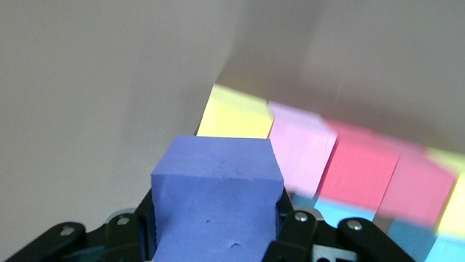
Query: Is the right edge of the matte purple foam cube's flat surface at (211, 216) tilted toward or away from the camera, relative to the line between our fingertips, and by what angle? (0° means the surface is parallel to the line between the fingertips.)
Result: 0°
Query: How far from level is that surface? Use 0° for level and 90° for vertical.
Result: 7°
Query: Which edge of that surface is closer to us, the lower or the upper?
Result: the upper edge
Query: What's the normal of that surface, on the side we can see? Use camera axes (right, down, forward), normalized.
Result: x=-0.01, y=0.24, z=-0.97
